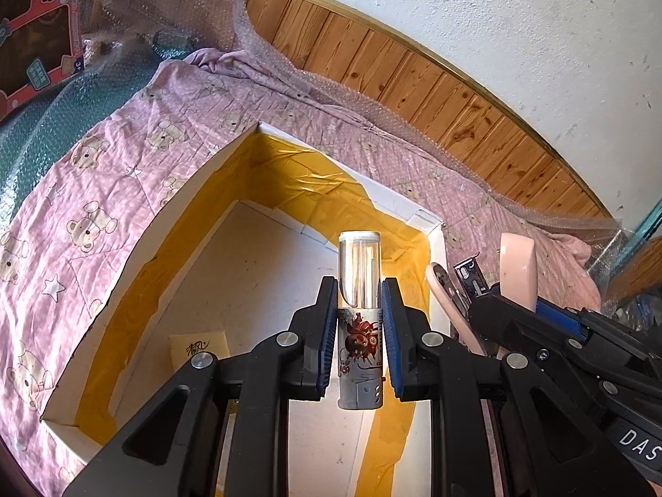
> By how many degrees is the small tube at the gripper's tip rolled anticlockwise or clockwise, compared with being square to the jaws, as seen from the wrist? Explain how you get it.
Ends: upper column 359, row 231; lower column 361, row 409
Axis, lower to upper (right, down, forward): x=0.01, y=-0.98, z=0.18
Fingers: x=0.08, y=-0.39, z=0.92
Result: anticlockwise by 1 degree
